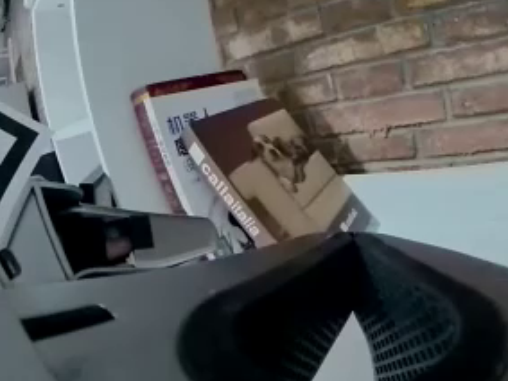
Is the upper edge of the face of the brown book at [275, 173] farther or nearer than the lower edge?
farther

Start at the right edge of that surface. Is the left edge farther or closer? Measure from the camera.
closer

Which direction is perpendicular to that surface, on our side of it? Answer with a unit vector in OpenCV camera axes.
(0.46, -0.40, -0.79)

